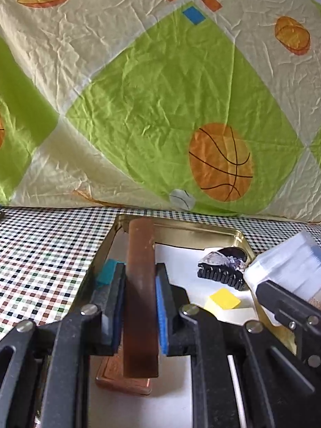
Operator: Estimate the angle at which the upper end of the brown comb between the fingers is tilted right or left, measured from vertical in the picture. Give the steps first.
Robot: Ends: upper [142, 217]; lower [139, 379]
Result: right by 1 degree
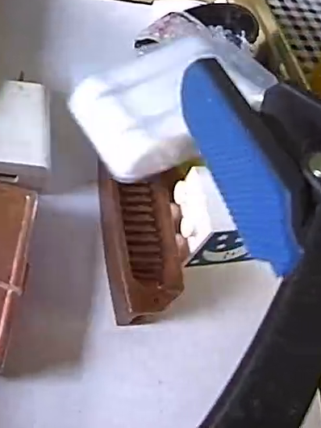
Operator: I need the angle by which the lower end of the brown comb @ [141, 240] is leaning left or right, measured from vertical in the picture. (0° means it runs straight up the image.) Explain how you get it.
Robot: Ends: lower [151, 321]; upper [128, 159]
Result: right by 8 degrees
